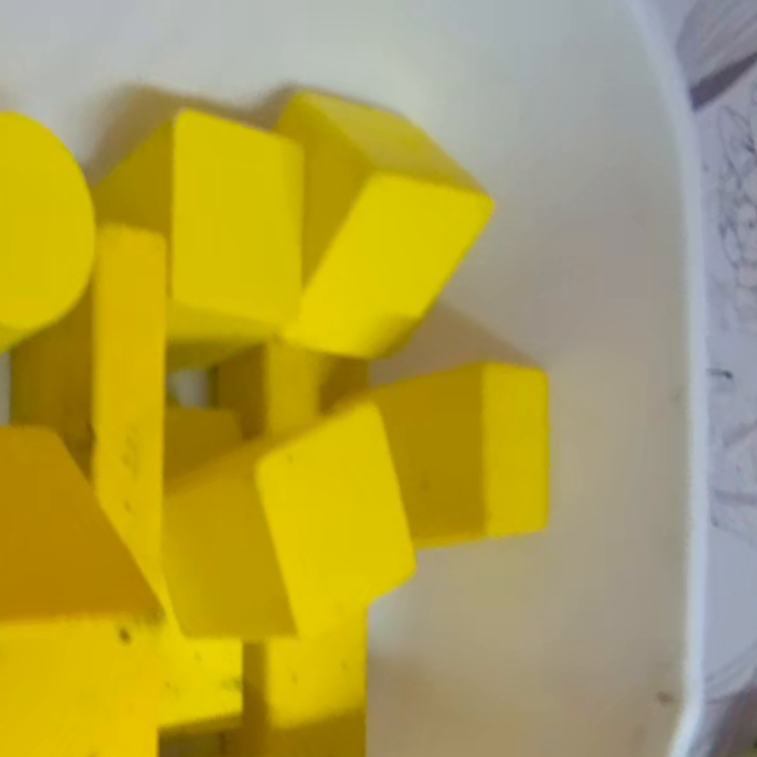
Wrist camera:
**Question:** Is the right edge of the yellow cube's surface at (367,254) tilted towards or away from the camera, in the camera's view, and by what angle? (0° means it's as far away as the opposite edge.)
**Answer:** 32 degrees away from the camera

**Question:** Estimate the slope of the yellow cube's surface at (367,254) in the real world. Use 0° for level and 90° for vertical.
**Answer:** 45 degrees

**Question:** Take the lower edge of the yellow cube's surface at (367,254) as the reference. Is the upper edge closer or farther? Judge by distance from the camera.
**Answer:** closer

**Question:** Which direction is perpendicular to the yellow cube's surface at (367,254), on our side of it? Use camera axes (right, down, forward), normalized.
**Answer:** [0.48, 0.51, -0.71]

